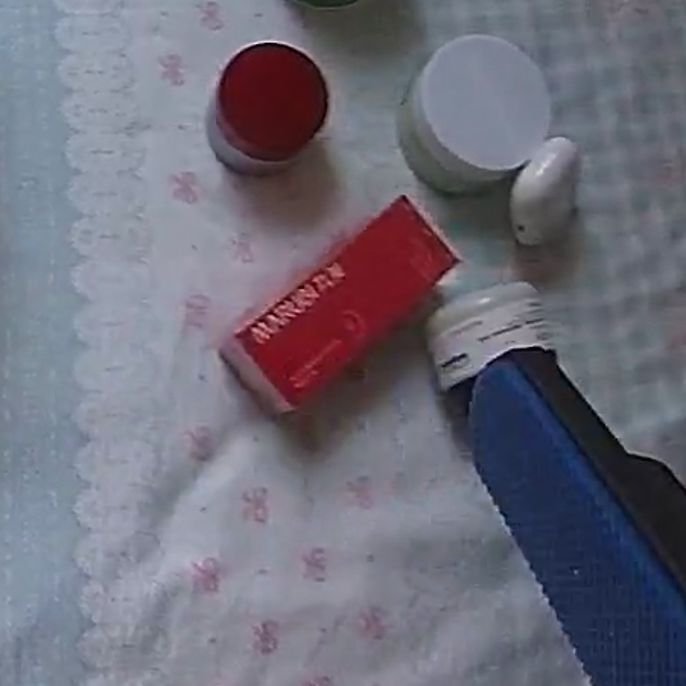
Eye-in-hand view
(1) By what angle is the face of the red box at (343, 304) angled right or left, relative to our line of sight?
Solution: right by 17°
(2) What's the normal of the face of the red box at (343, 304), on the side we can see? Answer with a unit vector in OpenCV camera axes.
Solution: (0.29, -0.17, -0.94)
